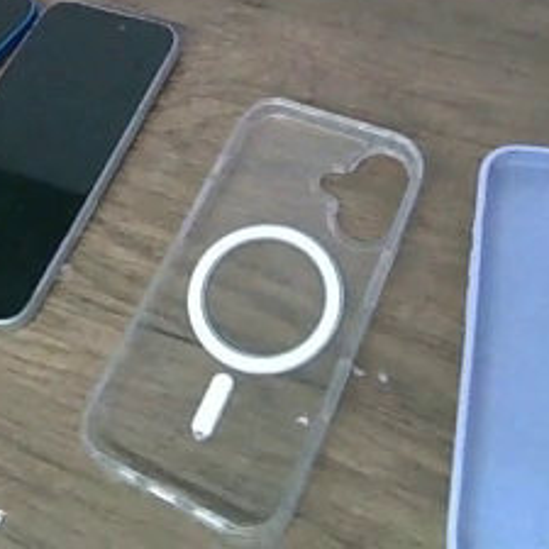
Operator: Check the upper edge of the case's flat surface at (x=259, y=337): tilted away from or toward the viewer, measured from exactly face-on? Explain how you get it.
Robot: Normal (right, down, forward): x=-0.10, y=-0.43, z=-0.90
Result: away
